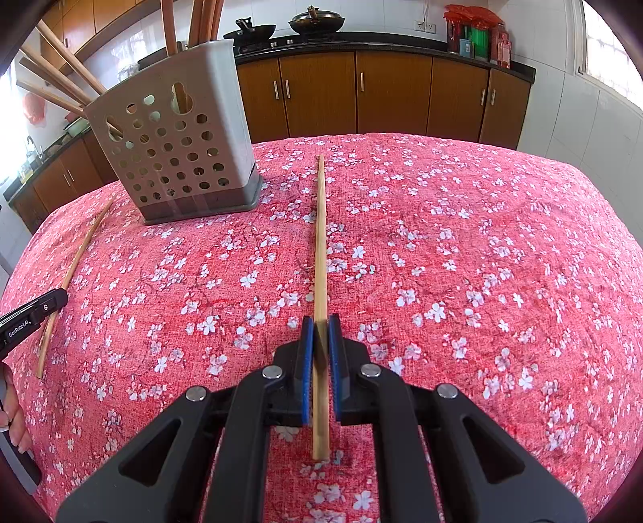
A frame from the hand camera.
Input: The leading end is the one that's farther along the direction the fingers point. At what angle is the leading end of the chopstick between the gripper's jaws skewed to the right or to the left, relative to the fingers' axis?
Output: 0°
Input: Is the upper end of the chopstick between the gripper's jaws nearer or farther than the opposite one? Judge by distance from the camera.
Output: farther
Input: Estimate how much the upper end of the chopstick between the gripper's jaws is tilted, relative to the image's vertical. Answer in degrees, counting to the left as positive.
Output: 0
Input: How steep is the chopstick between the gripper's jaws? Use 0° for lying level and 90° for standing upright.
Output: 1°
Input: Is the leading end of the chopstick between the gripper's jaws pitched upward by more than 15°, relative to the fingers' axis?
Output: yes
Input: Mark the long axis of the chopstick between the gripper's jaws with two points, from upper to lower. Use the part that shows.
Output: (321, 154) and (321, 460)
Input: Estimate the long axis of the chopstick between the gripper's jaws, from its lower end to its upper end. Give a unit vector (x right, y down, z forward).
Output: x=0.00, y=-0.75, z=0.66
